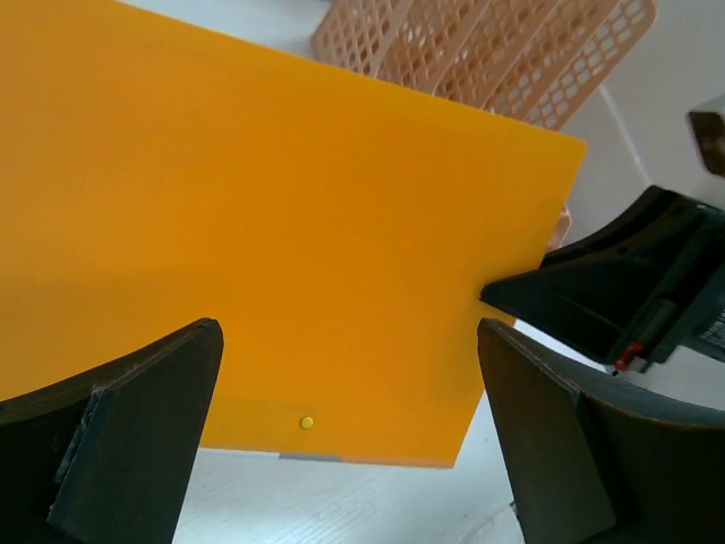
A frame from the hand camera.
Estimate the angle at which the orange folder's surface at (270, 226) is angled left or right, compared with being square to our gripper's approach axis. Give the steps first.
Normal (right, down, forward): [0.19, 0.31, -0.93]
Fingers: [0.00, -0.77, 0.64]
Result: 13° right.
